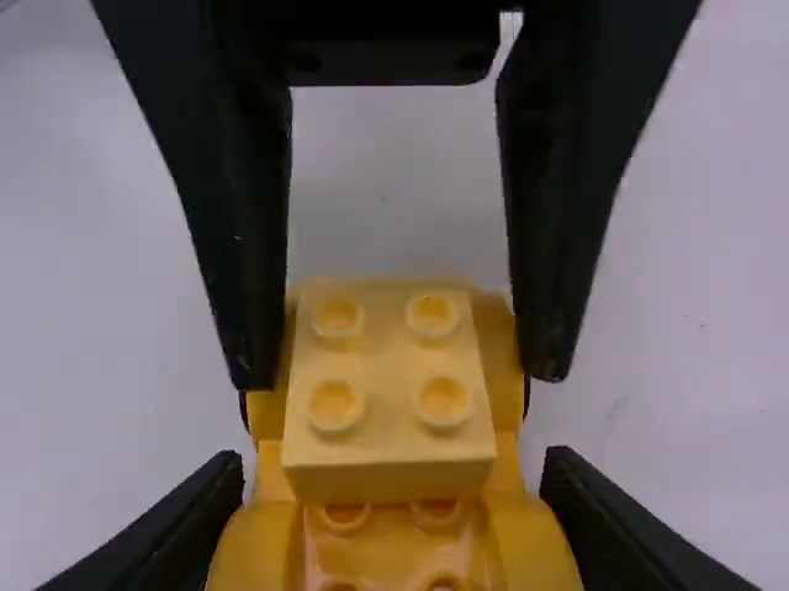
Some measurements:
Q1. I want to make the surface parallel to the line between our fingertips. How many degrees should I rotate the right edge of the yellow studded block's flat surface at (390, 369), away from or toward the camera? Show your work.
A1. Normal (right, down, forward): x=-0.01, y=-0.62, z=-0.79
Line between the fingertips: x=1.00, y=-0.01, z=-0.01
Result: 0°.

